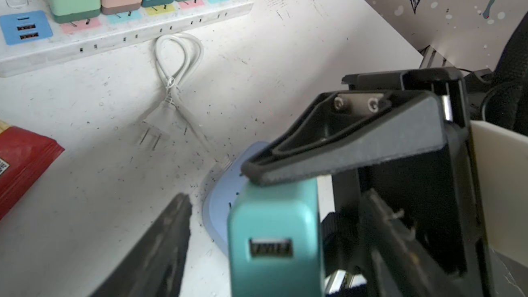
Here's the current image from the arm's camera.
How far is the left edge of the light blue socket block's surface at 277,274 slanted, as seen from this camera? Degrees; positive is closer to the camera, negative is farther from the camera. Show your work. Normal (right, down, forward): [-0.13, 0.28, -0.95]
Result: -6
